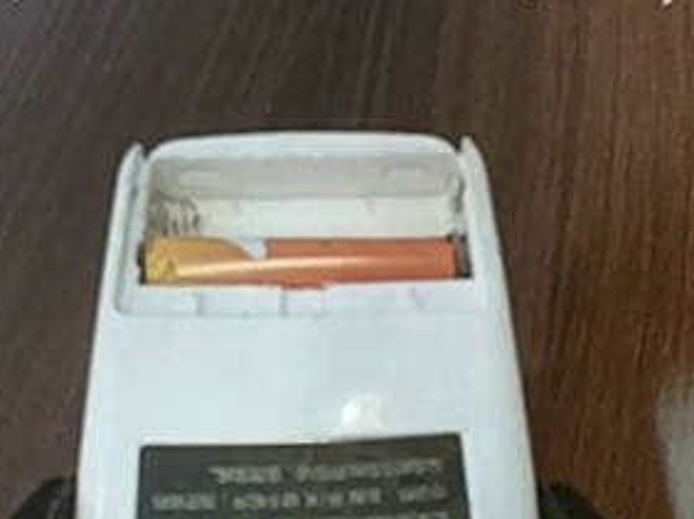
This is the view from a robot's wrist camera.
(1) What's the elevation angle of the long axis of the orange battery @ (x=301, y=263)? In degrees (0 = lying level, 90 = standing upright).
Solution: 33°
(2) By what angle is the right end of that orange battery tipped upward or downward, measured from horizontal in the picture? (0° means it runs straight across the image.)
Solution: 0°
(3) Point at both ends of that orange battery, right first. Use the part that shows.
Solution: (x=456, y=261) and (x=146, y=261)
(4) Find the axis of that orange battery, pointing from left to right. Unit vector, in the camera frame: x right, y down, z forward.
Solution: (1.00, -0.01, 0.03)
